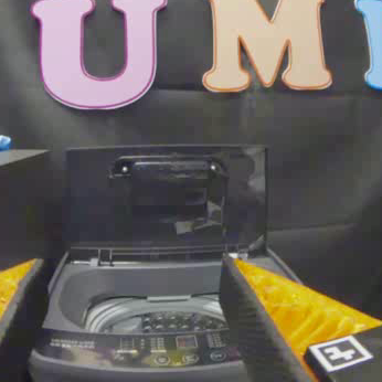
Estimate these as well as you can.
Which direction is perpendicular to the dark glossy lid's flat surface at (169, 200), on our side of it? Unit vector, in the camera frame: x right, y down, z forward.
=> [0.13, 0.19, -0.97]
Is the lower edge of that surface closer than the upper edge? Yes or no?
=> No
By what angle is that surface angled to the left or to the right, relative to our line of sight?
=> Right by 4°
